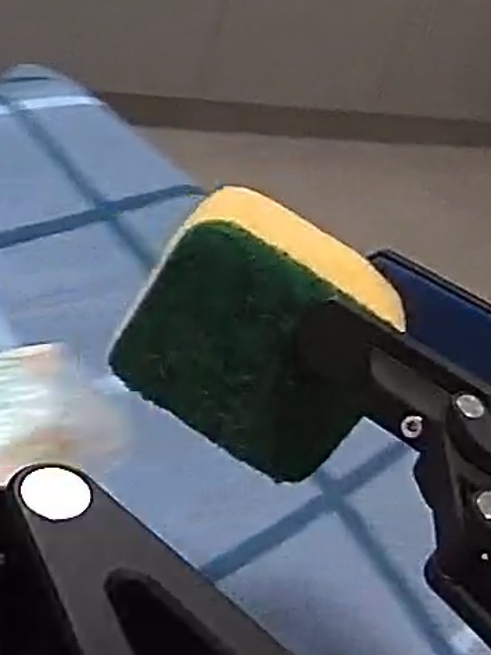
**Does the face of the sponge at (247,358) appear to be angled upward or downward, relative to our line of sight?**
Down

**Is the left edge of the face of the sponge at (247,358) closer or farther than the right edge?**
Farther

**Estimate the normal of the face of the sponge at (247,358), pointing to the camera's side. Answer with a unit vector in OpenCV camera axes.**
(-0.23, 0.19, -0.96)

